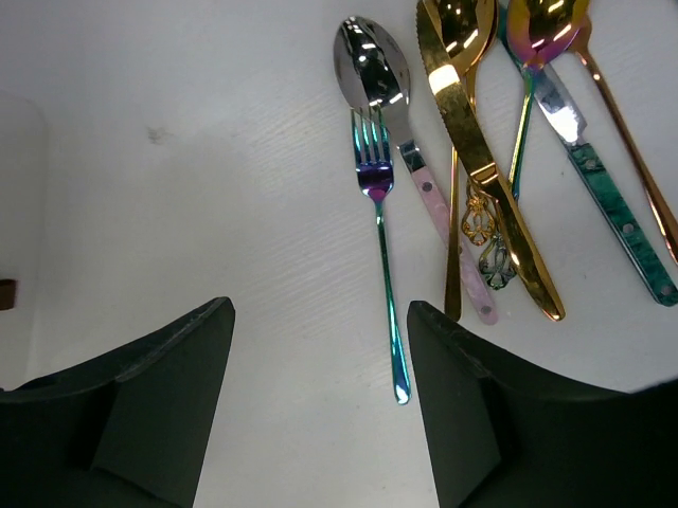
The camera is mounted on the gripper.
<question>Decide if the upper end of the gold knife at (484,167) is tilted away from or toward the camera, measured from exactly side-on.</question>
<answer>toward</answer>
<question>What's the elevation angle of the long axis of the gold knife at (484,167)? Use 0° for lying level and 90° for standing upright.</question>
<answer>4 degrees</answer>
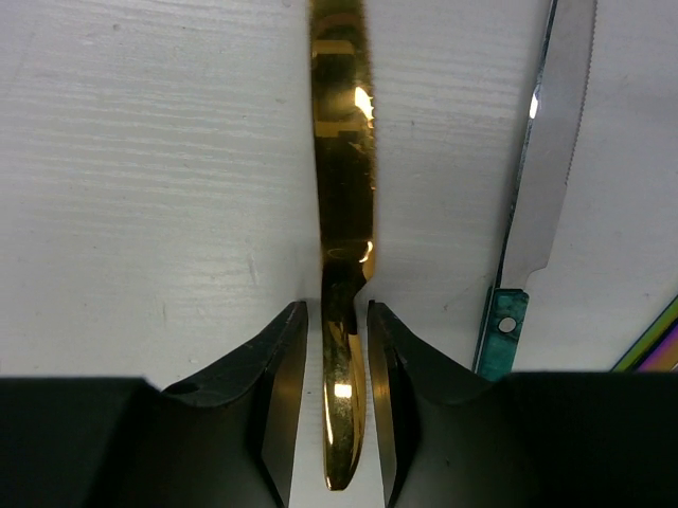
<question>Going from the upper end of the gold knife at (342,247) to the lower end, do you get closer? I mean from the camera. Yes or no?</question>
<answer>no</answer>
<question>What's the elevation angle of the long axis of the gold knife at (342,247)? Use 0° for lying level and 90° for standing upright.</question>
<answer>2 degrees</answer>
